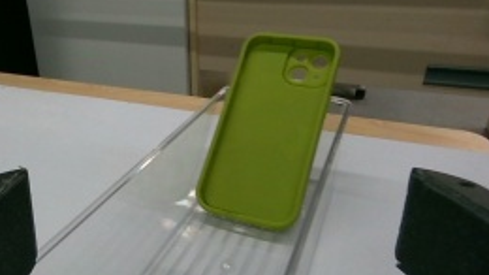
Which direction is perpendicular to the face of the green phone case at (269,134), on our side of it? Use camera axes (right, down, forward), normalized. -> x=-0.13, y=-0.41, z=-0.90
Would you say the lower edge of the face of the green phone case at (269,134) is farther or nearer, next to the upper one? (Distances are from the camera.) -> Nearer
